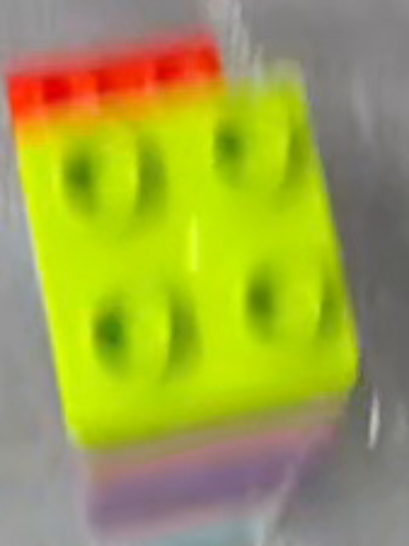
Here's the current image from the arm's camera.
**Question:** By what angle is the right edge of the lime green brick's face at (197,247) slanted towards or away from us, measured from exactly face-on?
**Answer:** 0°

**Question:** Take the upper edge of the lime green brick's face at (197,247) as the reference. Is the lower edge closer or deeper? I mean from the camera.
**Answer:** Closer

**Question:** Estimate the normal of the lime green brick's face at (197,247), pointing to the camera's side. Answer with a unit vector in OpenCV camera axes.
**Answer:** [0.01, -0.25, -0.97]

